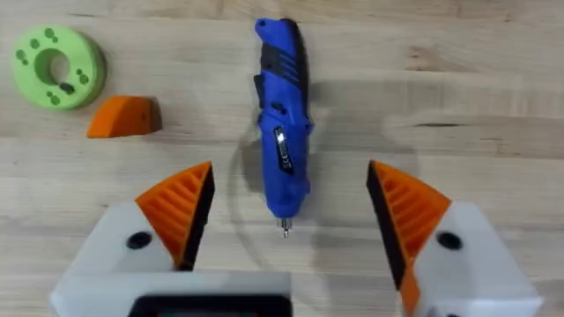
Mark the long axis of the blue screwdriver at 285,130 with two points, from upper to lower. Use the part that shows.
283,18 and 286,237
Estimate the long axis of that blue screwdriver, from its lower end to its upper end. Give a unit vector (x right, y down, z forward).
x=-0.02, y=-1.00, z=-0.06
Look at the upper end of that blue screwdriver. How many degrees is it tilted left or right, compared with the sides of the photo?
1 degree left
